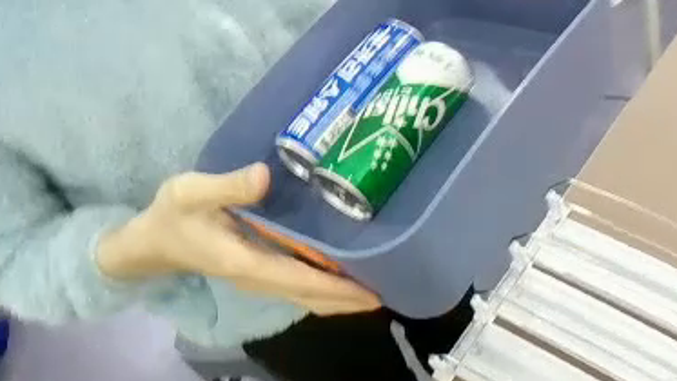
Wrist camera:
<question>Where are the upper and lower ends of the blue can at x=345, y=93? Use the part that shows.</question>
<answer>x=407, y=22 and x=286, y=168</answer>
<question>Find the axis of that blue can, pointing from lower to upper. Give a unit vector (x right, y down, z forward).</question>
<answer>[0.56, -0.78, 0.27]</answer>
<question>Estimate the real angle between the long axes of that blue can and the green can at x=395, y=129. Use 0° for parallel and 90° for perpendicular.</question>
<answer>1°.</answer>
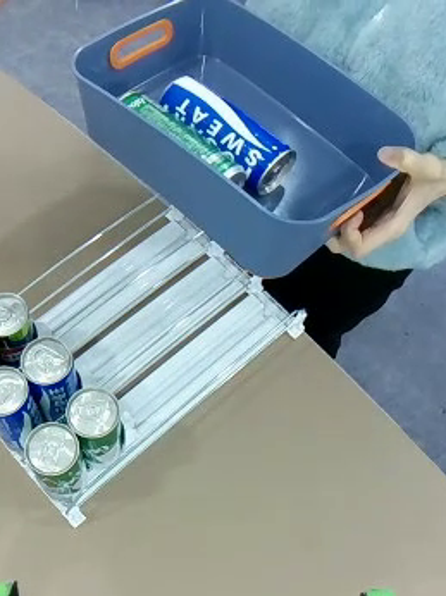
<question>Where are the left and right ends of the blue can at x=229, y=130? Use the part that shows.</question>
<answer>x=170, y=84 and x=287, y=177</answer>
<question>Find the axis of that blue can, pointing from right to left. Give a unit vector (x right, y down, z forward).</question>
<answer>[-0.70, -0.68, 0.22]</answer>
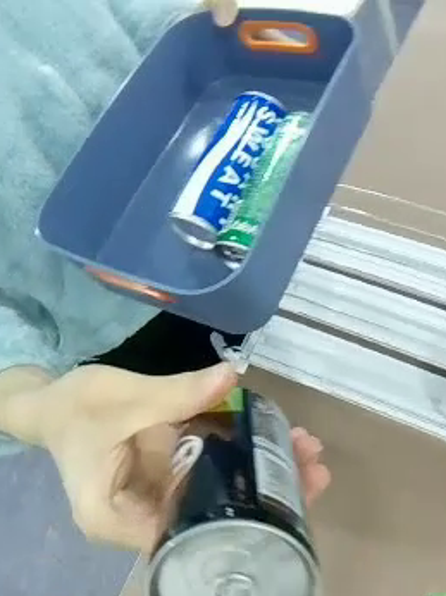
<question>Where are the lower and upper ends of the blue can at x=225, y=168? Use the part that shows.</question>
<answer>x=187, y=242 and x=265, y=94</answer>
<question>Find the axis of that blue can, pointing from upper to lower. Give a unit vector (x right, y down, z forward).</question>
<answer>[-0.40, 0.87, -0.29]</answer>
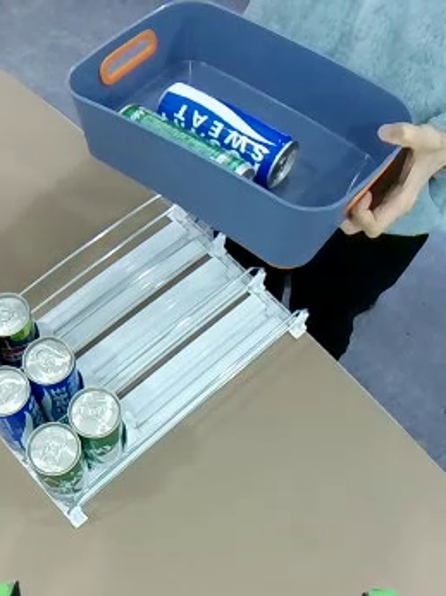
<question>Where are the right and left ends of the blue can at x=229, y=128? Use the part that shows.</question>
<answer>x=293, y=165 and x=163, y=94</answer>
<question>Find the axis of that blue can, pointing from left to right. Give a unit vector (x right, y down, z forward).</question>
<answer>[0.82, 0.54, -0.19]</answer>
